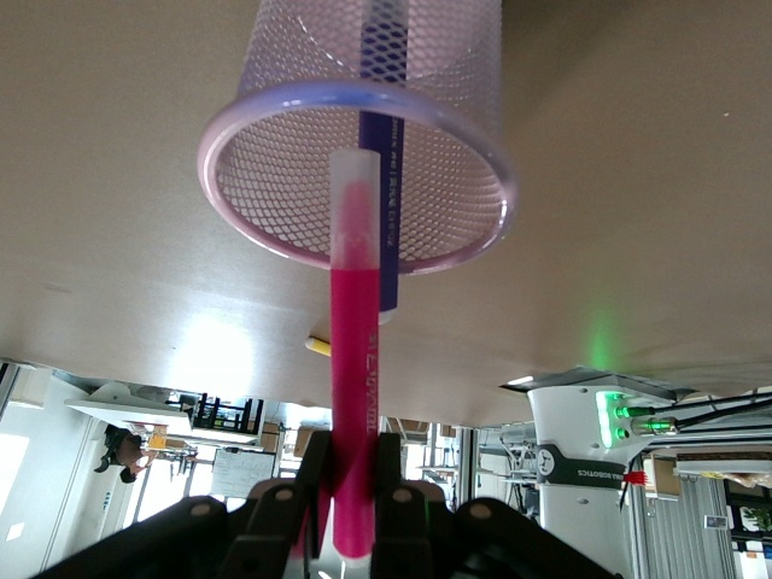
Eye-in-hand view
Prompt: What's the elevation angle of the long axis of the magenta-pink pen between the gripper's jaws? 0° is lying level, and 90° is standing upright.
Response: 58 degrees

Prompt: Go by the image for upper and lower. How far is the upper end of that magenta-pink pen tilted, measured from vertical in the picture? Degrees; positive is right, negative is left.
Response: 0

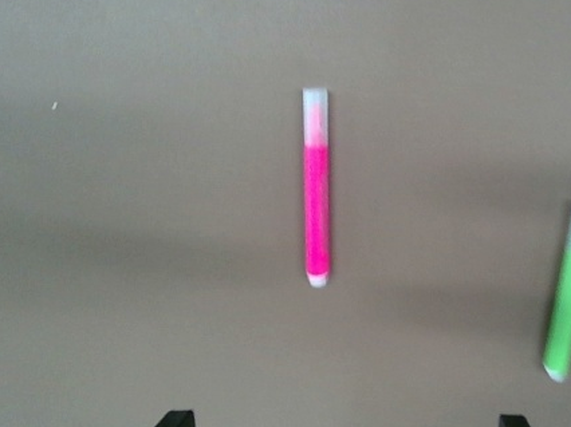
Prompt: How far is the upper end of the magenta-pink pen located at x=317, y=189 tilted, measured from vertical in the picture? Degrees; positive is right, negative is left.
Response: -1

